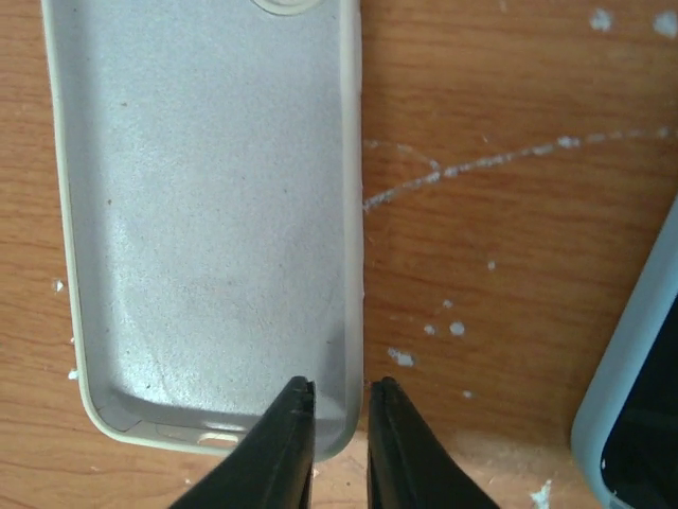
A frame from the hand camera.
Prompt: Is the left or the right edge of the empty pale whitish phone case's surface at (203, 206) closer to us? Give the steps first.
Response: Normal (right, down, forward): [-0.18, 0.11, -0.98]
Result: right

